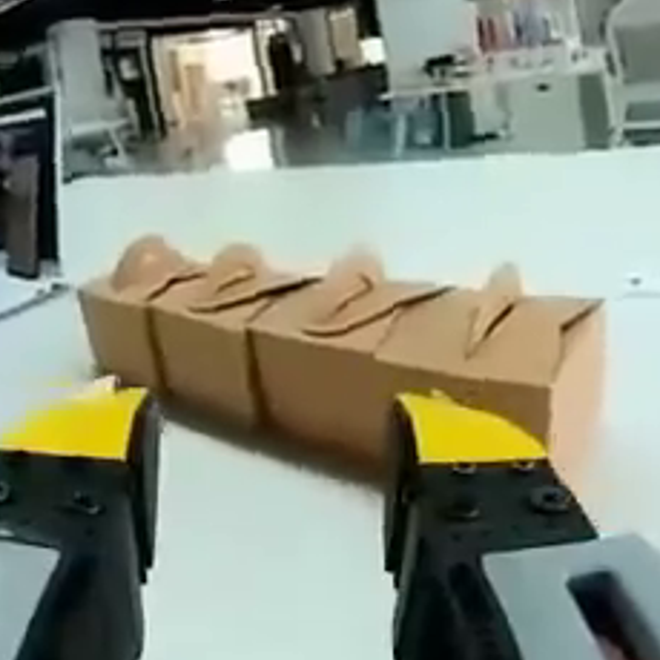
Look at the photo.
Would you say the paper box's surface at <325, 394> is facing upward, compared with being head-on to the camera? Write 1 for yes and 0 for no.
0
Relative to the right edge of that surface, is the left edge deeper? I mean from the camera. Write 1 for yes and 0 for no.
1
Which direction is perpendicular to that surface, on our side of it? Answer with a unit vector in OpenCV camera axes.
x=-0.58, y=0.42, z=-0.69
